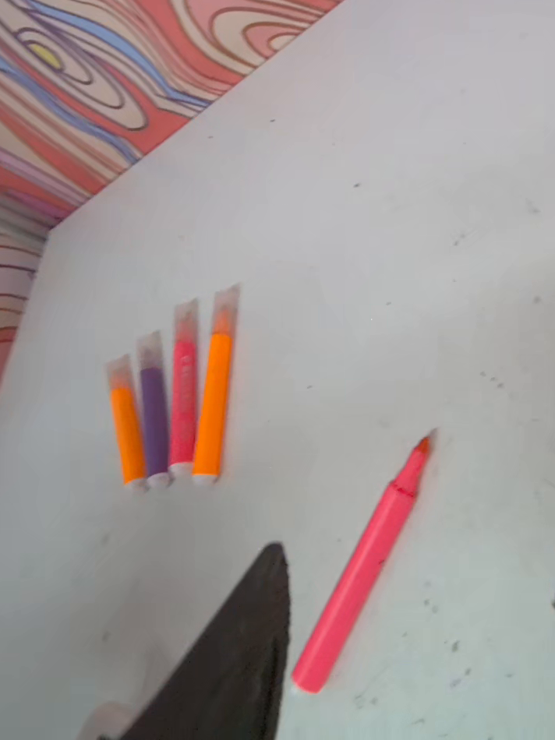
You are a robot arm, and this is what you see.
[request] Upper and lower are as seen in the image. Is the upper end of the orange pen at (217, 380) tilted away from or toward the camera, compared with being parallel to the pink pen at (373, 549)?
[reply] Away
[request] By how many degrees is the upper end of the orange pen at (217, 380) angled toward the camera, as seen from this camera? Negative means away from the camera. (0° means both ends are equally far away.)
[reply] -23
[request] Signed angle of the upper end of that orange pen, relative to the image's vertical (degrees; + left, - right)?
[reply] -7
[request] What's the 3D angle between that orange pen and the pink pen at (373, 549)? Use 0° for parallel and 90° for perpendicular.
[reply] 42 degrees
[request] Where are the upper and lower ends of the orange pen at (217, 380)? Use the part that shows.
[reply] (228, 285) and (204, 483)
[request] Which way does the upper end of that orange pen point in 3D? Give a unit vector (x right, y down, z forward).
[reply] (0.04, -0.92, 0.40)
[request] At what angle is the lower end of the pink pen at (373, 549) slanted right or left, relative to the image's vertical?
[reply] Left by 27 degrees
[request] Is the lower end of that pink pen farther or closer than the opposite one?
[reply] Farther
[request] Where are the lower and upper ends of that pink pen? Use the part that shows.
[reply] (302, 690) and (431, 433)
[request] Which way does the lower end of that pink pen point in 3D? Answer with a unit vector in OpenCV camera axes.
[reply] (-0.47, 0.86, 0.17)
